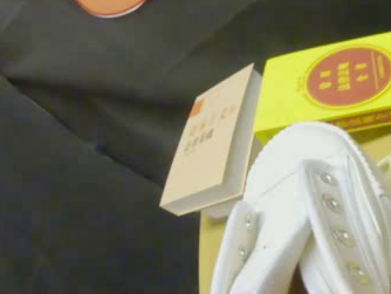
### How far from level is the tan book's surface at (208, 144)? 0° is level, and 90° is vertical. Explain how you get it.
Normal (right, down, forward): (-0.77, -0.49, -0.41)
Up: (-0.78, -0.50, -0.38)
Result: 2°.

